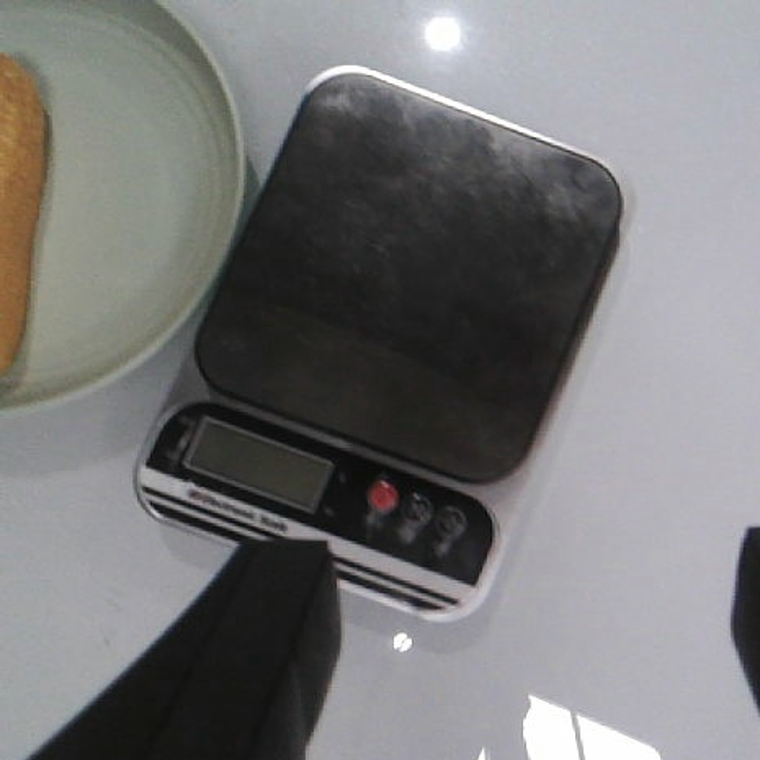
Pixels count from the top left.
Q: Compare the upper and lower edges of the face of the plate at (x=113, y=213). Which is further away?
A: The upper edge.
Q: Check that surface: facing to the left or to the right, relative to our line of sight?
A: To the left.
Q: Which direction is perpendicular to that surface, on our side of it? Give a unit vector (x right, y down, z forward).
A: (-0.14, -0.10, -0.98)
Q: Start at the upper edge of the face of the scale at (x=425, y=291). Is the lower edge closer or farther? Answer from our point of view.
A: Closer.
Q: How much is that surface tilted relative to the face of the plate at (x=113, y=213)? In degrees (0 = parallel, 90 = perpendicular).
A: 2 deg.
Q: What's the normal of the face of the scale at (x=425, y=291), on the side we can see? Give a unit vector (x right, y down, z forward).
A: (-0.11, -0.09, -0.99)
